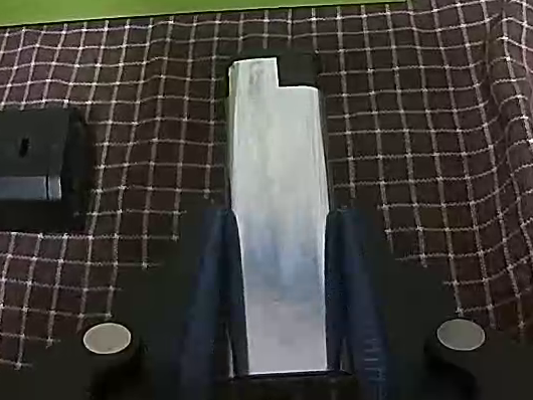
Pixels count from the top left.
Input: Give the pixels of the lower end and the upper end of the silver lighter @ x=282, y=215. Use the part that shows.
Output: x=290, y=373 and x=275, y=57
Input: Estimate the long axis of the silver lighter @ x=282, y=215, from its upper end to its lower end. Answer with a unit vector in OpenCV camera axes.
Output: x=0.03, y=0.90, z=-0.43
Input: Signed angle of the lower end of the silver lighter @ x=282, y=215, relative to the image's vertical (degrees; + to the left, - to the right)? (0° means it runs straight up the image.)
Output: -3
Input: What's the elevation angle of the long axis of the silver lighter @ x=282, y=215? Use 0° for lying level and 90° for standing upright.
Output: 2°
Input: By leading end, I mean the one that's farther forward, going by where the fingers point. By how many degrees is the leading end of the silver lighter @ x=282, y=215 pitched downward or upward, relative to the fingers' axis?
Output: 37° upward
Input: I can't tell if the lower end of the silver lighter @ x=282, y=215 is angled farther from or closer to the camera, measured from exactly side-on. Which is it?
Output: closer to the camera
